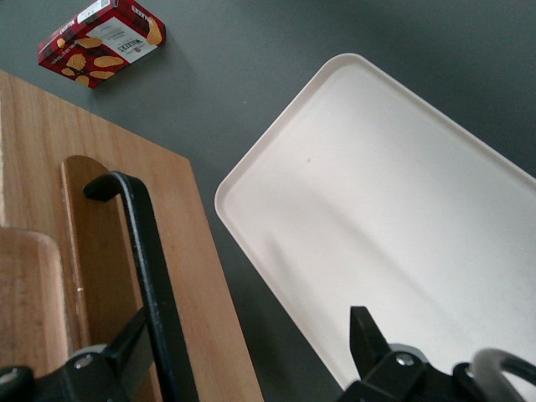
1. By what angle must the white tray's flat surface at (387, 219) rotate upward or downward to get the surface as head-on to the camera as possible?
turn it down by 7 degrees
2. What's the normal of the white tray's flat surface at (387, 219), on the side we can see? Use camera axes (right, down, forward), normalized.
[-0.46, -0.17, -0.87]
